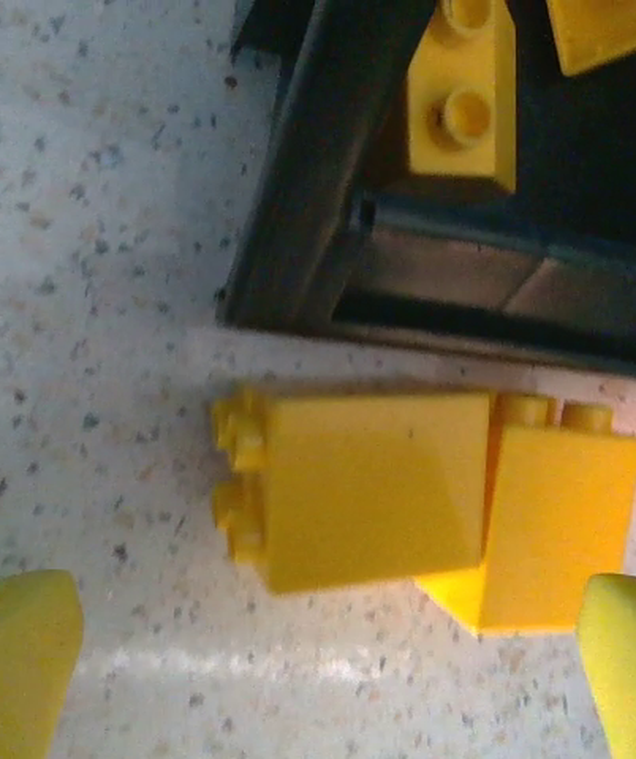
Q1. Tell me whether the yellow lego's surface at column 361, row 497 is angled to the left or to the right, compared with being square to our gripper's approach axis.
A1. To the right

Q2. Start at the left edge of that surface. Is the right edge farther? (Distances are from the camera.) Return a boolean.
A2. True

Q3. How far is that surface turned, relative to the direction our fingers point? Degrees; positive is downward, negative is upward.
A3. -21

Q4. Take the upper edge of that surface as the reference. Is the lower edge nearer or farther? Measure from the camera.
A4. Farther

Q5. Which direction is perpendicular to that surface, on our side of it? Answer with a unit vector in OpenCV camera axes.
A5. x=0.30, y=0.10, z=-0.95

